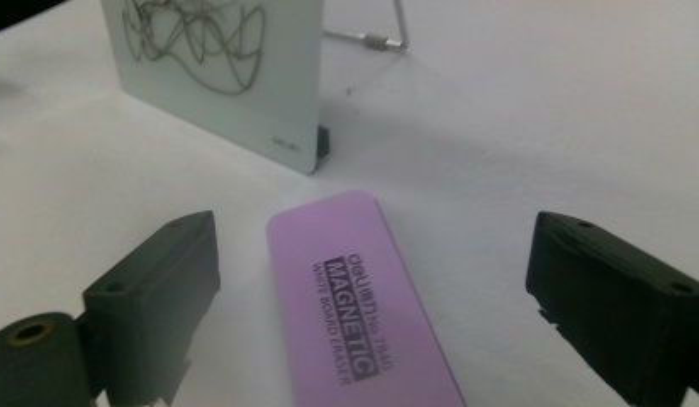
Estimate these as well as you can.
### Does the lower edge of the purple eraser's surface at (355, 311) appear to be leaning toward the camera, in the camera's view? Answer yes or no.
yes

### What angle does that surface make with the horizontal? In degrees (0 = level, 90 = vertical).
1 degree

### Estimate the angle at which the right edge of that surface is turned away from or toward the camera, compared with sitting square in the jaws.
toward the camera by 9 degrees

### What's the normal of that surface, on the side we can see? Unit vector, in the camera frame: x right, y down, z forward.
(-0.12, -0.63, -0.77)

